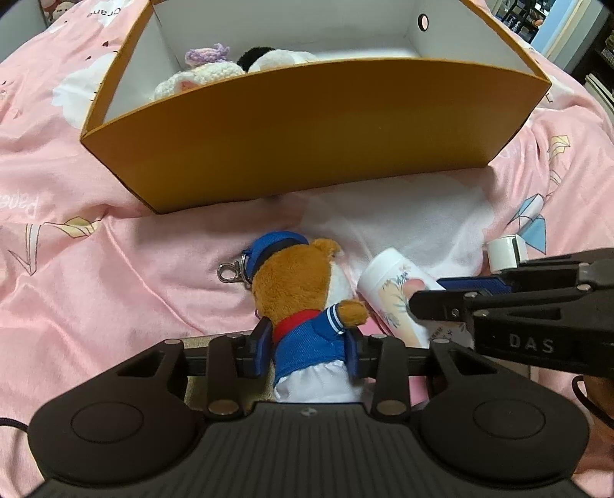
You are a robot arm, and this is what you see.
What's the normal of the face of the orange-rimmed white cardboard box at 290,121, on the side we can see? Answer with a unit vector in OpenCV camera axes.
[0.18, 0.93, -0.33]
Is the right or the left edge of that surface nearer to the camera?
Left
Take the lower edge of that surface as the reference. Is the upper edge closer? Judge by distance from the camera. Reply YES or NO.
YES
